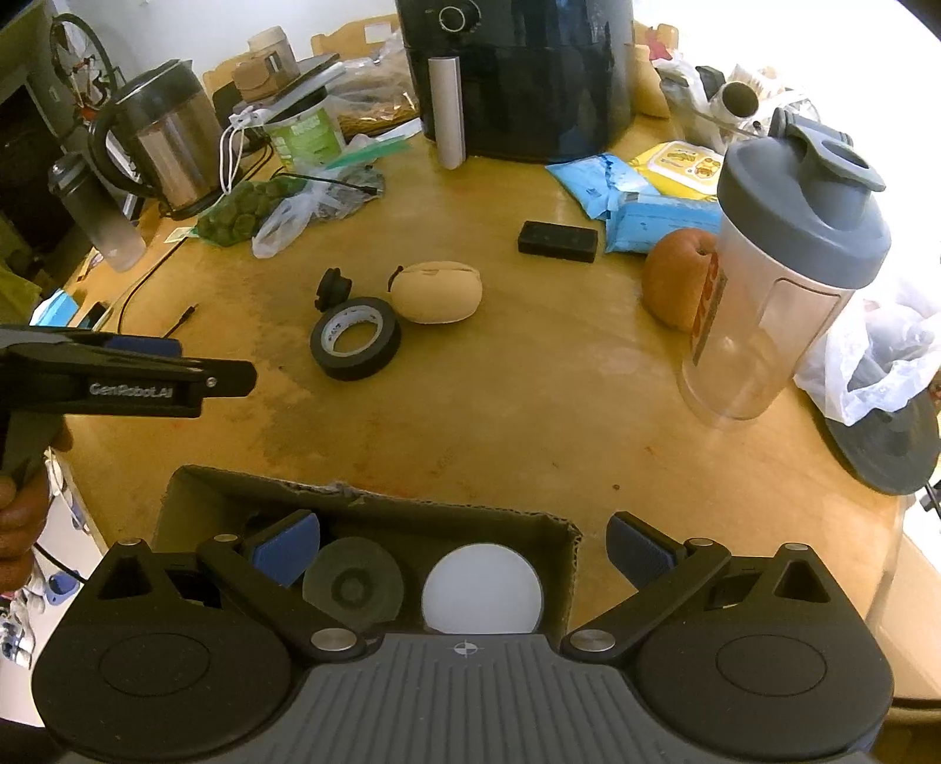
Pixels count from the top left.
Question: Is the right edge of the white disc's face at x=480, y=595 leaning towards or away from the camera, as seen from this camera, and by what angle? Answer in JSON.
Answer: {"direction": "towards", "degrees": 8}

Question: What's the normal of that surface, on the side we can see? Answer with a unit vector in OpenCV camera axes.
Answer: [-0.17, -0.53, -0.83]

